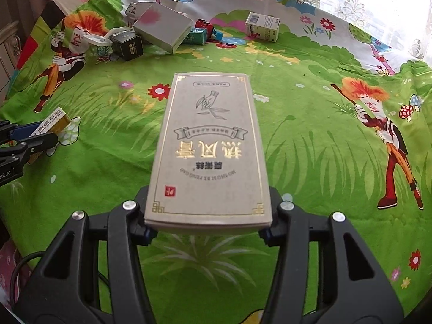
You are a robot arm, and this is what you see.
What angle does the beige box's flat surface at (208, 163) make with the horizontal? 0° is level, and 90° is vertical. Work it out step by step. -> Normal (right, down, forward): [0.02, -0.40, -0.92]
Up: [0.02, -0.51, -0.86]
Result: 7°
